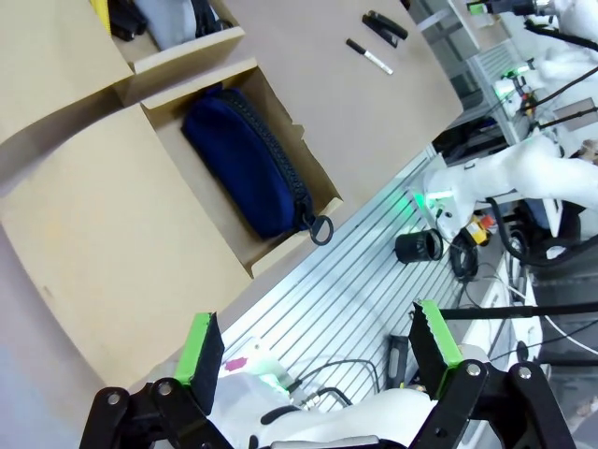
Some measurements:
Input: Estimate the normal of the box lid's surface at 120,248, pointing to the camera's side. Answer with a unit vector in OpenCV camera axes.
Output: [0.52, -0.15, -0.84]
